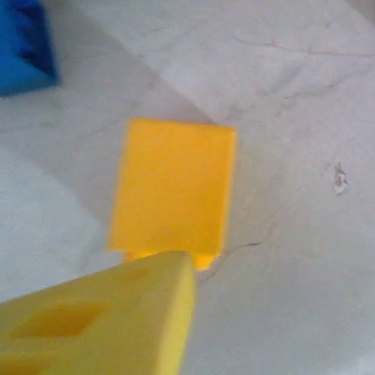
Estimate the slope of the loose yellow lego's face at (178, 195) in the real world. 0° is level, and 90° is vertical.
11 degrees

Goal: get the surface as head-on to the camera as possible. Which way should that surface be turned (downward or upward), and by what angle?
turn it 11 degrees down

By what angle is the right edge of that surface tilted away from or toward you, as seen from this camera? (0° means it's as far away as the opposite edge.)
12 degrees toward

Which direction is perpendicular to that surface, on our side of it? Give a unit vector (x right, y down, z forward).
x=-0.18, y=-0.21, z=-0.96

